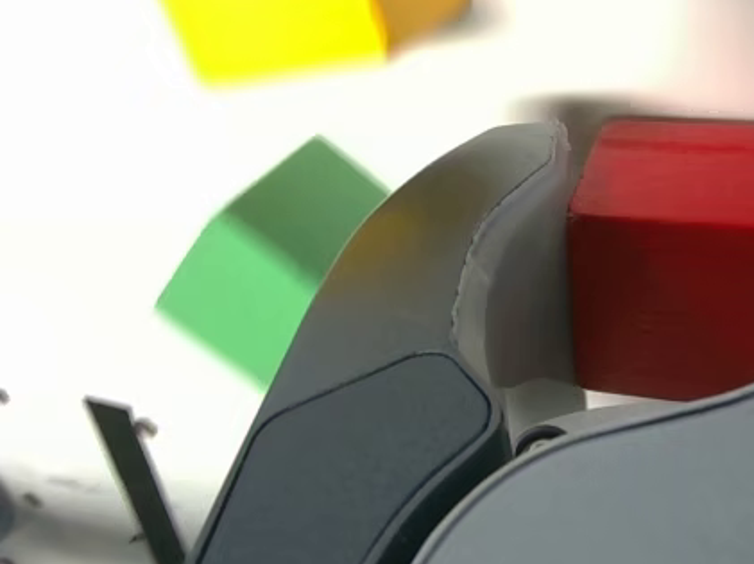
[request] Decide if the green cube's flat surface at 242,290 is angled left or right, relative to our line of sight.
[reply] Left
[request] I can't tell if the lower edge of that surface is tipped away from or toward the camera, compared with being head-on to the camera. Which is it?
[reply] Away
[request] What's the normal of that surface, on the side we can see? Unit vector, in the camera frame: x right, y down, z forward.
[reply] [-0.42, 0.57, -0.71]
